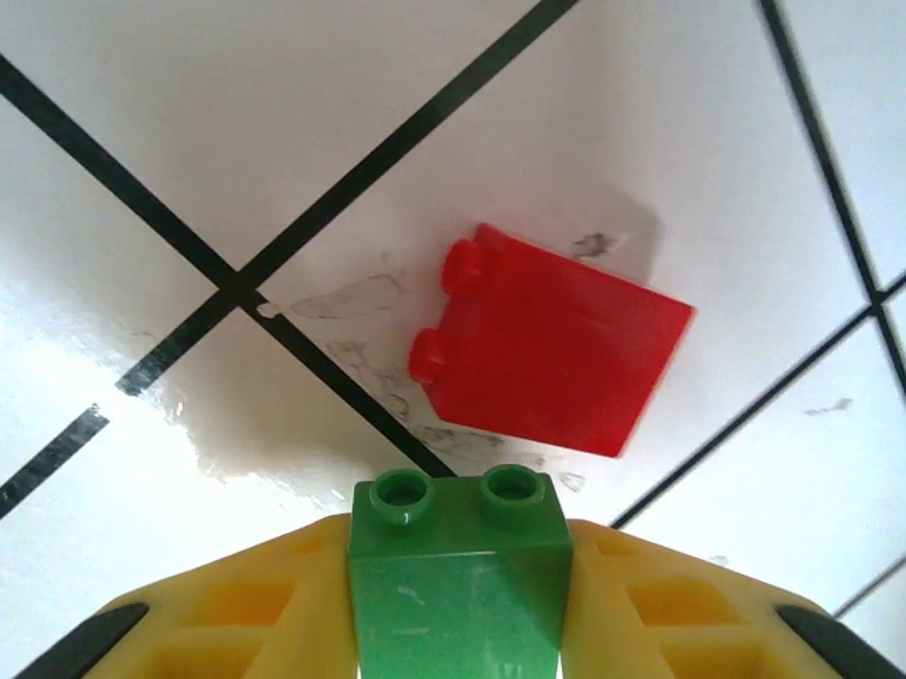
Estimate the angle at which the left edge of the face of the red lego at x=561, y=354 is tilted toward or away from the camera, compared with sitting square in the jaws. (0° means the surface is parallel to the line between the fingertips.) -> toward the camera by 16 deg
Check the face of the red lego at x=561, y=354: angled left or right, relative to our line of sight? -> right
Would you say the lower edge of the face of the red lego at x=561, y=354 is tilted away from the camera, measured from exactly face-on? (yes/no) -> yes
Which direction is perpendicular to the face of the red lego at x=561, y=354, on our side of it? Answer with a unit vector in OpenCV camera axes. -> [0.27, 0.35, -0.90]
